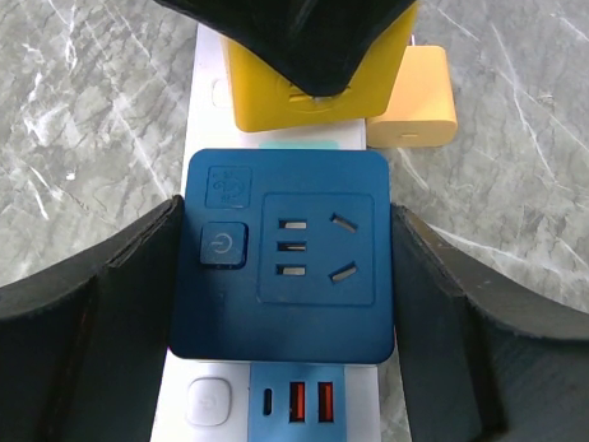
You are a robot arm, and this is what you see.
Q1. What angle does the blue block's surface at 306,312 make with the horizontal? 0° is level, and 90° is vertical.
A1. 3 deg.

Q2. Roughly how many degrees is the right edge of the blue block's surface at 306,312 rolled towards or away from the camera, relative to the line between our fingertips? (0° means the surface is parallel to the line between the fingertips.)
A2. 2 deg towards.

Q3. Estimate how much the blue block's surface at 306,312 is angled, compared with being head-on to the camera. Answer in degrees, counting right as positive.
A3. -2

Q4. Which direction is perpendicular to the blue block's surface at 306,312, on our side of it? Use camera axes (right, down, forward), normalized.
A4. (-0.07, -0.24, -0.97)

